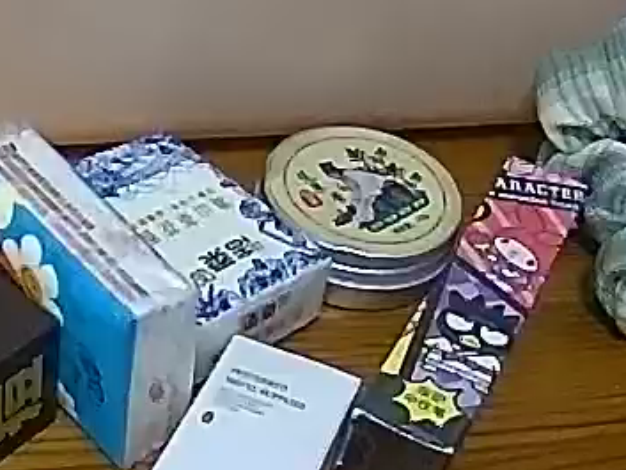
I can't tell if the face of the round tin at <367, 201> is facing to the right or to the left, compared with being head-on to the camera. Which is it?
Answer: right
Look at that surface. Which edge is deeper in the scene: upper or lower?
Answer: upper
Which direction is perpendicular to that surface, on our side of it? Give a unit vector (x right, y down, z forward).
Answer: [0.16, -0.74, -0.65]
